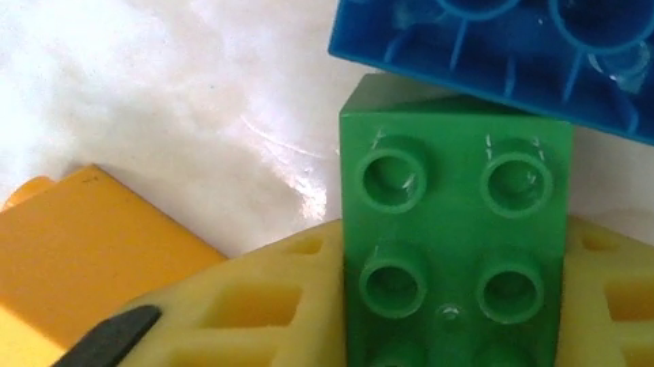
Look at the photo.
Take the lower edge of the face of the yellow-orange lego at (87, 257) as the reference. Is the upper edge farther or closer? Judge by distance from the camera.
farther
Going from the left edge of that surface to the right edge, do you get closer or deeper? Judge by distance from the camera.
deeper
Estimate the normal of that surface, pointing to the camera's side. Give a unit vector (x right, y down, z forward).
(0.47, -0.68, -0.56)
